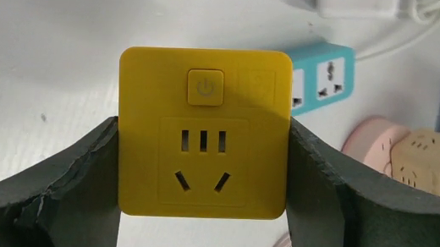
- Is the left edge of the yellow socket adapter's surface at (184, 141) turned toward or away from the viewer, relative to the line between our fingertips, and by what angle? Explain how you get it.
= Normal (right, down, forward): (0.02, 0.19, -0.98)
Line between the fingertips: (1.00, 0.00, 0.03)
Result: 1 degree away
